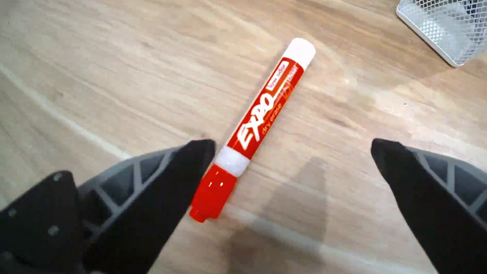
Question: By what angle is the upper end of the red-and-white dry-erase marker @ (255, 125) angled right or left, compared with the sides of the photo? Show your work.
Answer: Ends: upper (308, 41); lower (195, 220)
Result: Right by 32°.

